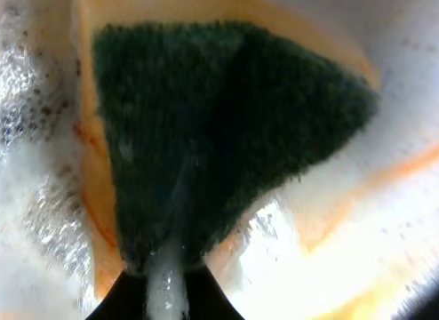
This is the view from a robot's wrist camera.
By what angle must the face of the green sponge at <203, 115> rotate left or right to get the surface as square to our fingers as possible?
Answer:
Turn it 4 deg left
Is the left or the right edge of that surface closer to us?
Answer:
Left
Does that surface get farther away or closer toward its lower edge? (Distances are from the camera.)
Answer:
Farther away
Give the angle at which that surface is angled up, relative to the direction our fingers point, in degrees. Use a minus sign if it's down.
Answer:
5
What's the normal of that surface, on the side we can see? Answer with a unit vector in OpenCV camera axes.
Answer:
[0.24, 0.35, -0.90]
